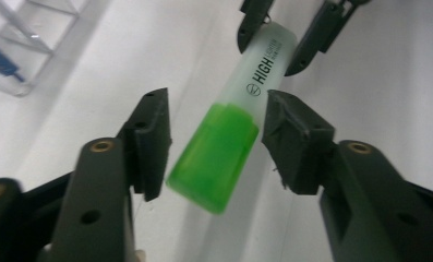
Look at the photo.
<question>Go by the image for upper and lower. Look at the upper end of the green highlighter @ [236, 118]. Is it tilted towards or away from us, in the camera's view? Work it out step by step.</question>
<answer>Ends: upper [281, 25]; lower [195, 203]
Axis, lower to upper (right, down, forward): (0.39, -0.75, 0.53)
Result: Away from us</answer>
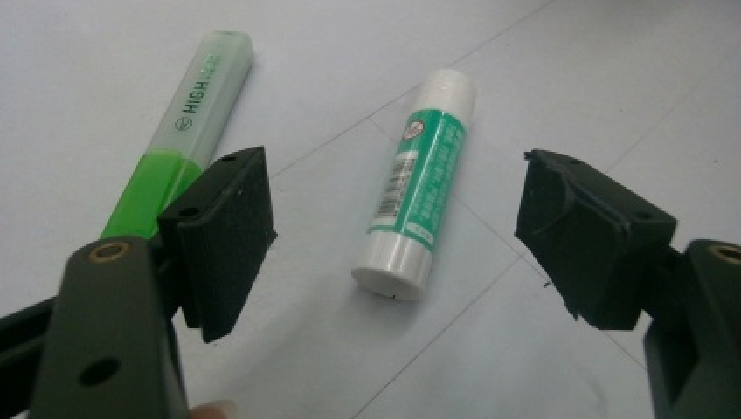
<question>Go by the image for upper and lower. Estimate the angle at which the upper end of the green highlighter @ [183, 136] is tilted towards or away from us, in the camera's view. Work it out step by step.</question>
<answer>Ends: upper [240, 30]; lower [124, 244]
Axis, lower to upper (right, down, forward): (0.16, -0.85, 0.50)
Result: 34 deg away from us</answer>
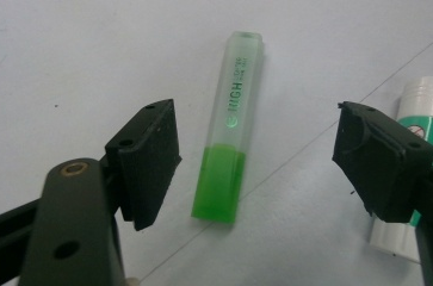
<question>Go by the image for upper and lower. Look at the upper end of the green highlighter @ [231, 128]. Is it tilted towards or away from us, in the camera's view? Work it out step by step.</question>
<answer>Ends: upper [250, 32]; lower [212, 221]
Axis, lower to upper (right, down, forward): (0.20, -0.94, 0.26)
Result: Away from us</answer>
